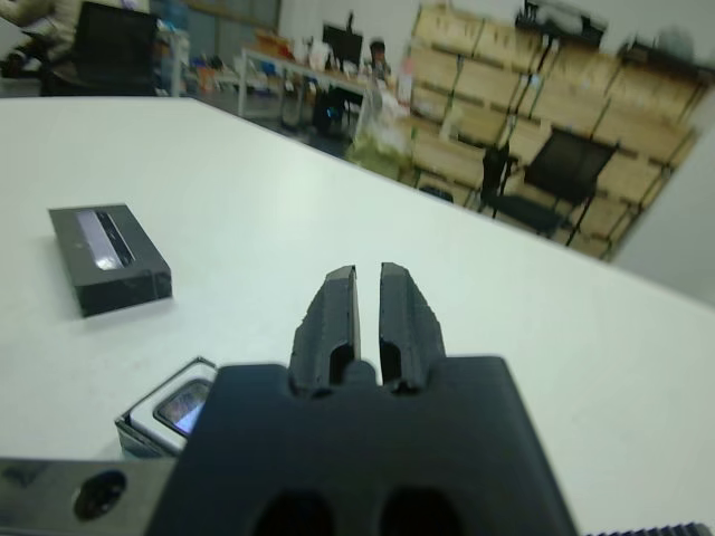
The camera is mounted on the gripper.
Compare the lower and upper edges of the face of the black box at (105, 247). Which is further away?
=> upper
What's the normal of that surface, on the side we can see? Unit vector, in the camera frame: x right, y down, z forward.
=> [0.25, -0.83, -0.50]
